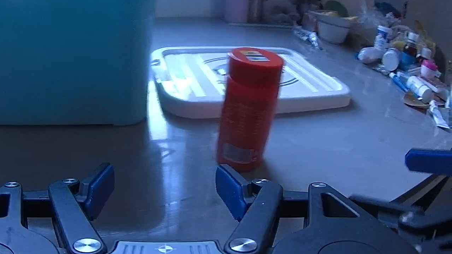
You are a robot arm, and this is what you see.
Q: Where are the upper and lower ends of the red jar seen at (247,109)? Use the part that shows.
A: (255,48) and (236,170)
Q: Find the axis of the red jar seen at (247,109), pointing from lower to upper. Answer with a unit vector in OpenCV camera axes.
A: (0.10, -0.84, -0.53)
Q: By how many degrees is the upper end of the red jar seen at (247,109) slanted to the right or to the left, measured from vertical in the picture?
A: Right by 9 deg.
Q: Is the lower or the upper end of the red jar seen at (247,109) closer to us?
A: Upper.
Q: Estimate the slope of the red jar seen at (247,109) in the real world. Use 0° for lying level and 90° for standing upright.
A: 88 deg.
